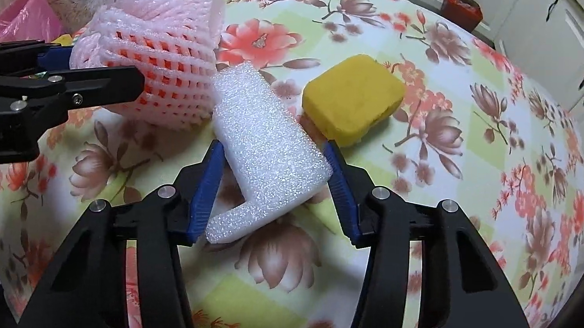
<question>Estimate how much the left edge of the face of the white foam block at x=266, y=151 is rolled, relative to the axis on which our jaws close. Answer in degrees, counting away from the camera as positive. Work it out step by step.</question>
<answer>Normal (right, down, forward): (0.00, -0.31, -0.95)
Line between the fingertips: (1.00, -0.01, 0.08)
Result: 4</answer>
